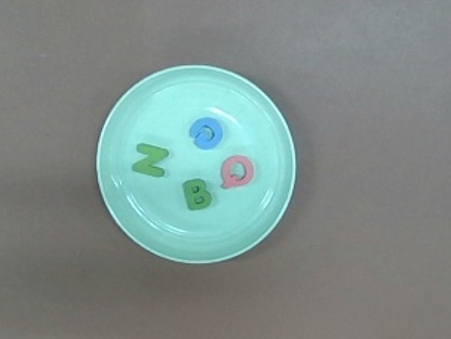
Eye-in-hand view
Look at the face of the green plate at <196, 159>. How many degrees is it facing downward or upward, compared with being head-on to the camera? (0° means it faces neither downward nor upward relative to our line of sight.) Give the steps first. Normal (right, down, forward): [-0.07, 0.11, -0.99]
Result: 6° downward
